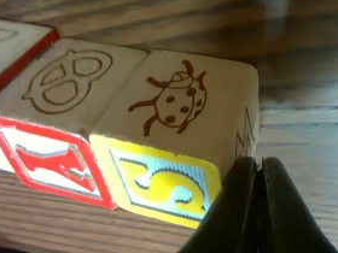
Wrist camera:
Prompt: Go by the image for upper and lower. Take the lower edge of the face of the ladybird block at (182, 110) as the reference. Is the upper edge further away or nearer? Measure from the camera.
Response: further away

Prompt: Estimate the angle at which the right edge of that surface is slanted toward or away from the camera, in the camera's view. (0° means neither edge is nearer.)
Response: toward the camera by 9 degrees

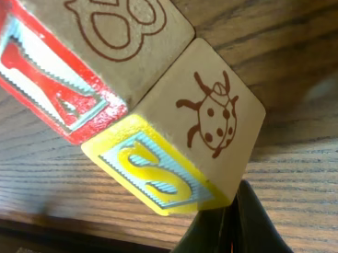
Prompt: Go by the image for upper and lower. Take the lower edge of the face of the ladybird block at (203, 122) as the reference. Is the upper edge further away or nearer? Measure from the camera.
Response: further away

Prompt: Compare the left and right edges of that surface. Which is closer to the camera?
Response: the left edge

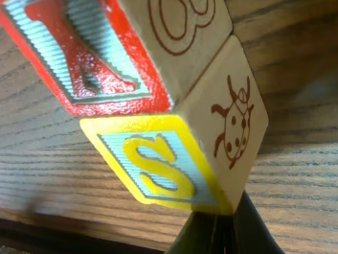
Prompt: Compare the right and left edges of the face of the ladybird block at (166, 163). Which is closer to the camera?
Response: the right edge

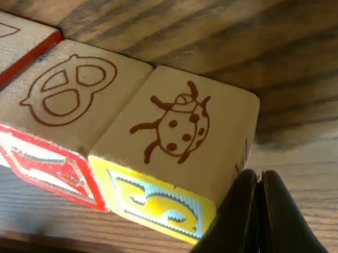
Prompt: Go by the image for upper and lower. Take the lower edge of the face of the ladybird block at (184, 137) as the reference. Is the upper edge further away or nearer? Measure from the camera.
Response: further away

